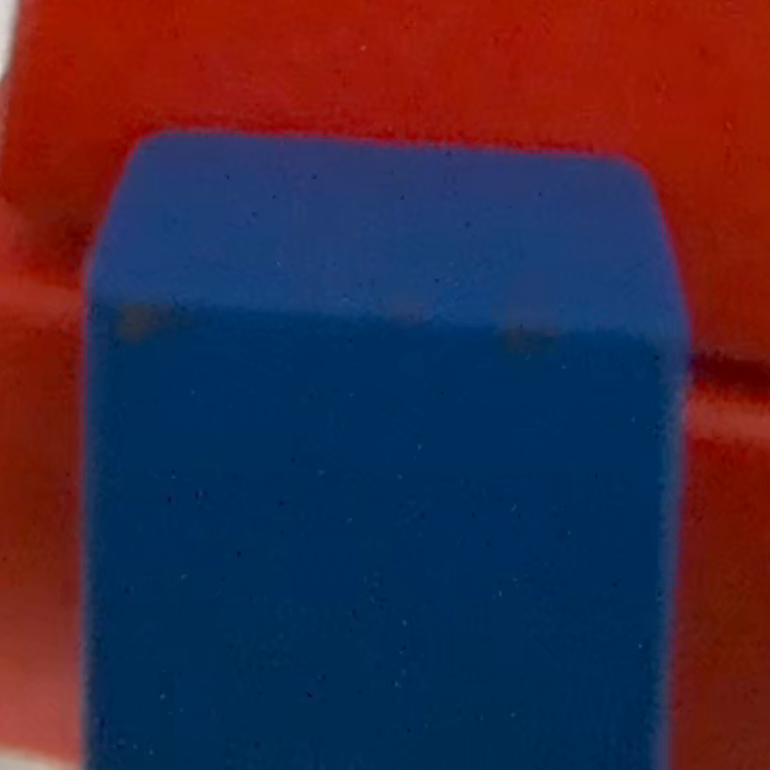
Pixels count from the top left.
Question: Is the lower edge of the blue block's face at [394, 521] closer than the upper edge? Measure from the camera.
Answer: Nope.

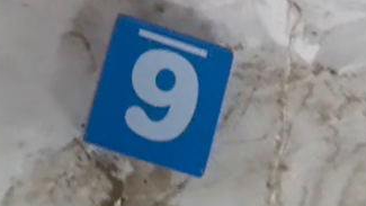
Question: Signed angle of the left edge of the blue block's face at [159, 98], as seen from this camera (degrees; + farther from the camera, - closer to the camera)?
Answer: -6

